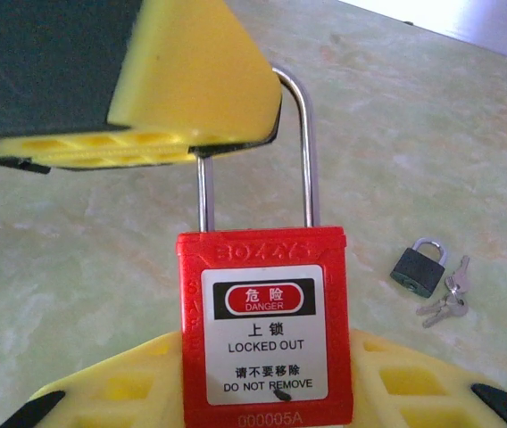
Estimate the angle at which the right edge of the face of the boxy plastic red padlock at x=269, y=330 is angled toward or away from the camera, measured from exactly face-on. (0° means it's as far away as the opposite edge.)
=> Away by 4°.
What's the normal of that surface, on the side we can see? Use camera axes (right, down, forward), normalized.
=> (0.03, -0.05, -1.00)
